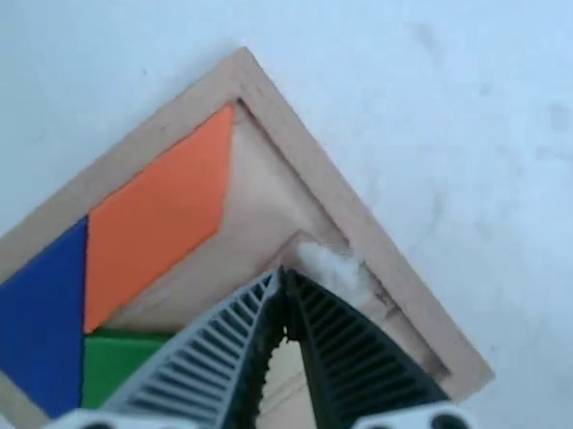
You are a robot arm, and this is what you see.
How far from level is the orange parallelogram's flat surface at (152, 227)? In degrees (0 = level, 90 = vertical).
2°
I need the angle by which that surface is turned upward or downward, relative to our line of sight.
9° down
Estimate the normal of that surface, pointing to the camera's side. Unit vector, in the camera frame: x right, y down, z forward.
x=0.01, y=0.12, z=-0.99
